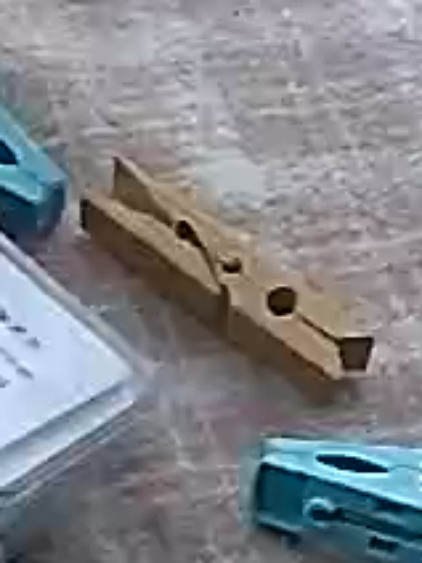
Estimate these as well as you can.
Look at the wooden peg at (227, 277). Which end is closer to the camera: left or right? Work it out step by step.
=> Ends: right (365, 372); left (90, 184)
Axis, left to right (right, down, forward): x=0.78, y=0.54, z=-0.31
Result: Right
